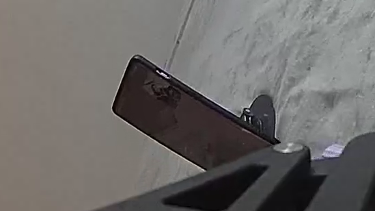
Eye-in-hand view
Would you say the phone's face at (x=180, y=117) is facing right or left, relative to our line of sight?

left

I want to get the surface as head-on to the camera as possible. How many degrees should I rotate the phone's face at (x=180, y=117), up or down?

turn it 34 deg up

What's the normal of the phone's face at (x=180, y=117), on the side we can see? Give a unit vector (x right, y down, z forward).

x=-0.33, y=0.51, z=-0.80

